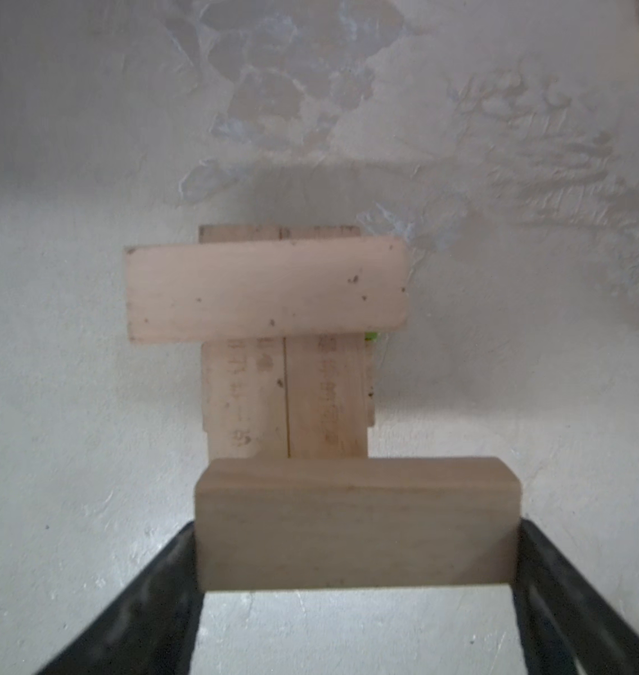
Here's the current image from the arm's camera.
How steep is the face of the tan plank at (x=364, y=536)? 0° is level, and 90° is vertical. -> 2 deg
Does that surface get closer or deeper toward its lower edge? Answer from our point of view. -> deeper
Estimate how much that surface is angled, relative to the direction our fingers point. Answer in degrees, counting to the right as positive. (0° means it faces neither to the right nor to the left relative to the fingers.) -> 2
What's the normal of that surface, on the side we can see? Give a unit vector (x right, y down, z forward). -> x=-0.06, y=0.08, z=-1.00
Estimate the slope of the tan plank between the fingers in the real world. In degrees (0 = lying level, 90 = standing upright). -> 1 deg
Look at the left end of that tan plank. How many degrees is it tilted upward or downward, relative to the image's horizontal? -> down by 1 deg
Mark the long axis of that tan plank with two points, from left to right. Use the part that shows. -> (x=189, y=528) and (x=526, y=524)
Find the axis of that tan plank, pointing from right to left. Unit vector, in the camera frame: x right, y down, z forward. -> x=-1.00, y=0.00, z=0.07
